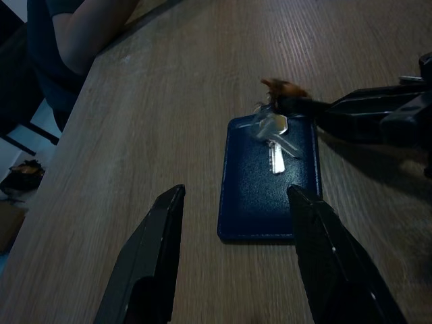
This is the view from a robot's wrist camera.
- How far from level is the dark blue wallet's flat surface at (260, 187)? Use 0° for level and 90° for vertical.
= 1°
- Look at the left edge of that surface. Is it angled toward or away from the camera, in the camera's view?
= Away from the camera
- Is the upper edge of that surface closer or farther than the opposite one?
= Farther
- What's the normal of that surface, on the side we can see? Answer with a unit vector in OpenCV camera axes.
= (-0.43, -0.50, -0.75)
